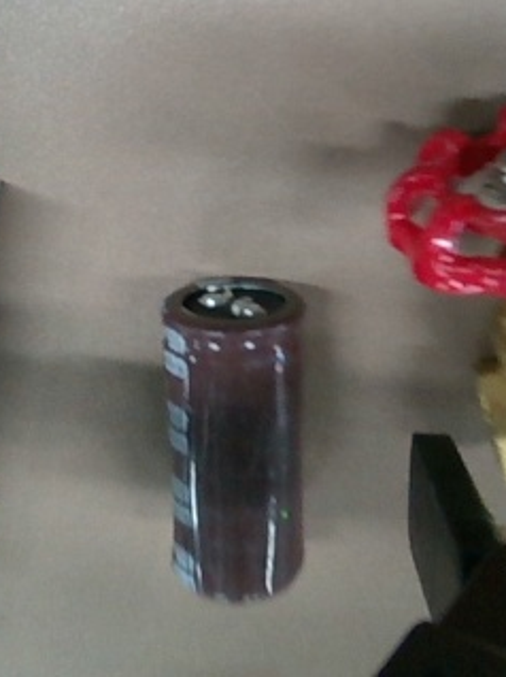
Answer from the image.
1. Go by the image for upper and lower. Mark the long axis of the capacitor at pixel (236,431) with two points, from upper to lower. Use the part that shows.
(231,277) and (241,601)
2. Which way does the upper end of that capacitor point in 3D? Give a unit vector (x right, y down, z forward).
[-0.03, -0.94, -0.35]
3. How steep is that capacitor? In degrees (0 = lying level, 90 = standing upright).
3 degrees
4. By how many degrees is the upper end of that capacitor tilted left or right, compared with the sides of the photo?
left by 2 degrees
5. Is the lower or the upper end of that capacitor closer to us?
upper
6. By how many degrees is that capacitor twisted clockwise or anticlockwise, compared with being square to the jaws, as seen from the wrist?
0 degrees
